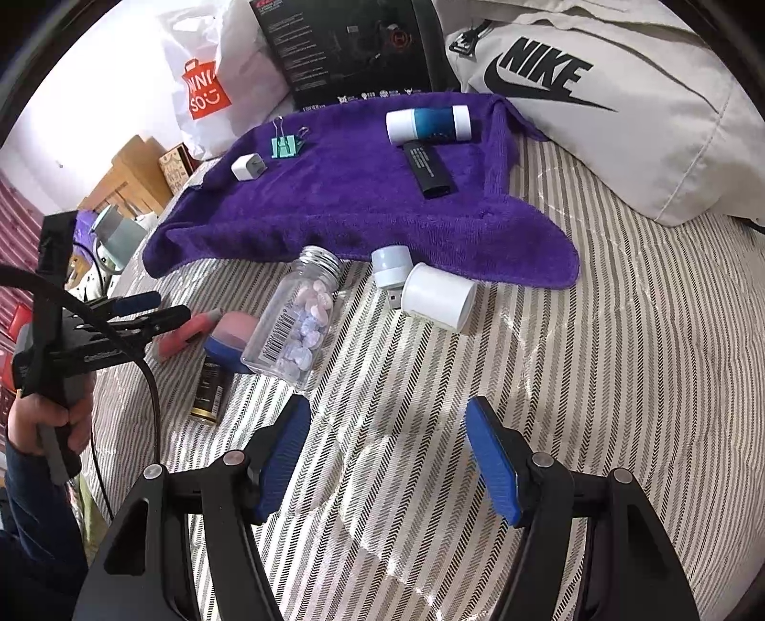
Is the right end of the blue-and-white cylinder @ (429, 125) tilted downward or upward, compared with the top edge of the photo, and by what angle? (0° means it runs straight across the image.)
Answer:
3° upward
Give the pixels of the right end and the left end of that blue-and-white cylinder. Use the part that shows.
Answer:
(471, 124) and (386, 128)
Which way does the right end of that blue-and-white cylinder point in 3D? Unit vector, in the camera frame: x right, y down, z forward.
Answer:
[0.97, 0.01, -0.23]
